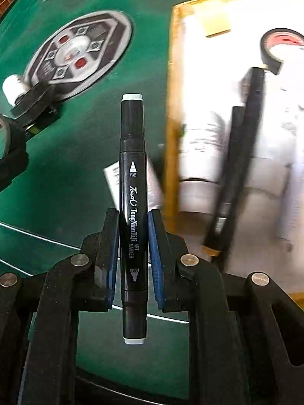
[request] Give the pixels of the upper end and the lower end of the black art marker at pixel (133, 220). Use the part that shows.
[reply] (132, 93) and (135, 344)
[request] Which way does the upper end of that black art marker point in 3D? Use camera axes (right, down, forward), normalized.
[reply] [-0.02, -1.00, 0.04]
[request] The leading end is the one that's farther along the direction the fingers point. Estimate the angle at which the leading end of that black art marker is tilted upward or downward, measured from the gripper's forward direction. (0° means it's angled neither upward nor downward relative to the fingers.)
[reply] up by 62 degrees
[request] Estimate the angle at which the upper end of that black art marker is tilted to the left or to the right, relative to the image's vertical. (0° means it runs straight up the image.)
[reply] left by 1 degree
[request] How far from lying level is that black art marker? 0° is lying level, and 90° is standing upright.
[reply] 8 degrees
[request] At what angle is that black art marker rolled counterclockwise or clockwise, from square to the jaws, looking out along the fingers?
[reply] CCW by 1 degree
